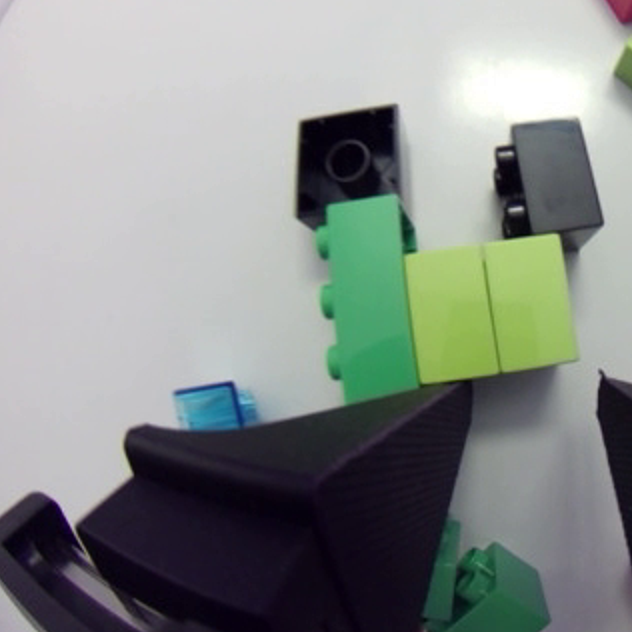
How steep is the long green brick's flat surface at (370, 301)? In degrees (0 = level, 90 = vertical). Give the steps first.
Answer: Normal (right, down, forward): (-0.38, -0.08, -0.92)
Up: (-0.36, -0.07, -0.93)
Result: 2 degrees
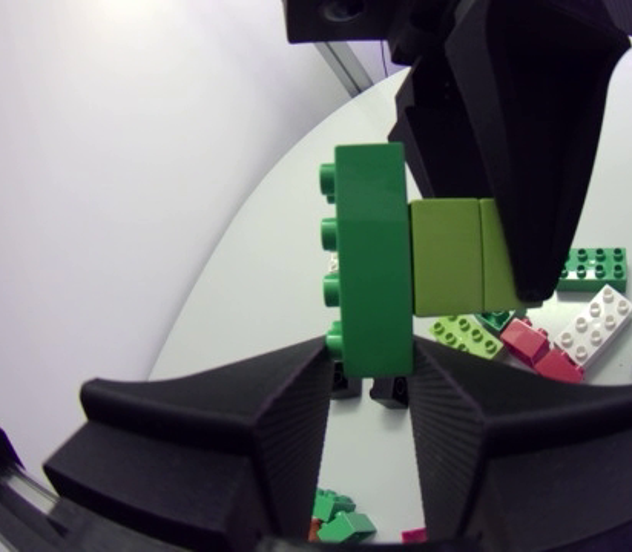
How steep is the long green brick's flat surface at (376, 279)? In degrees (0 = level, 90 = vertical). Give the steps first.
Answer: Normal (right, down, forward): (-0.23, 0.15, -0.96)
Up: (-0.60, -0.56, -0.57)
Result: 53 degrees
